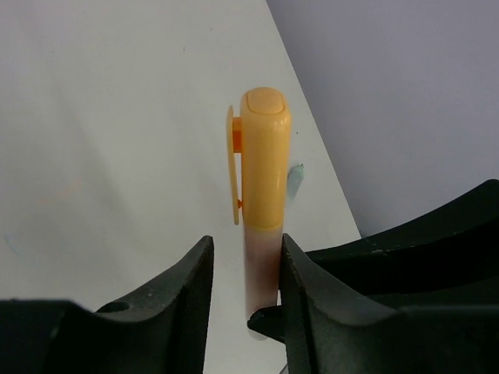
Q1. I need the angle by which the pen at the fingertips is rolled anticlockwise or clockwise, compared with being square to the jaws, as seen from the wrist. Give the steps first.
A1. Ends: upper <262, 88>; lower <263, 318>
Axis, lower to upper (right, down, forward): (-0.03, -0.80, -0.61)
Fingers: (-0.01, -0.75, 0.67)
Result: 1° anticlockwise

